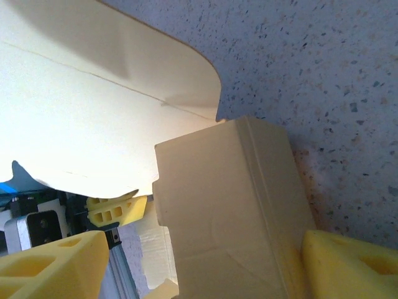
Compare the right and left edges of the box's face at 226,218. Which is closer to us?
right

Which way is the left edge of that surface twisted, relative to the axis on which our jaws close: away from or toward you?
away

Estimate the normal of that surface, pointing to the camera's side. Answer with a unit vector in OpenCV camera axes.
[-0.41, -0.15, -0.90]

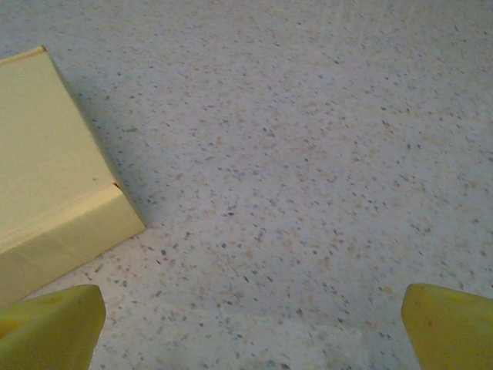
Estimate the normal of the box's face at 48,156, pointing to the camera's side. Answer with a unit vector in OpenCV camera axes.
[0.00, -0.59, -0.81]

